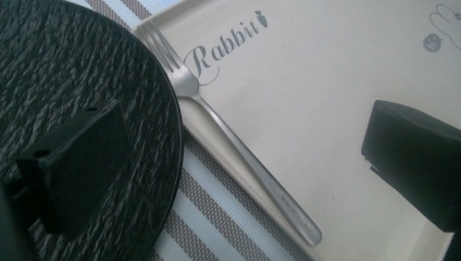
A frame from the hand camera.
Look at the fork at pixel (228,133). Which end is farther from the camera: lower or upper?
The upper end

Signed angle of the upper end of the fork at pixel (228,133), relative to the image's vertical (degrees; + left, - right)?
40

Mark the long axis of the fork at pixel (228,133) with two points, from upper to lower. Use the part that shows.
(139,26) and (319,242)

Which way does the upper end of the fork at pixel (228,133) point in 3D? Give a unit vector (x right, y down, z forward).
(-0.63, -0.75, 0.18)

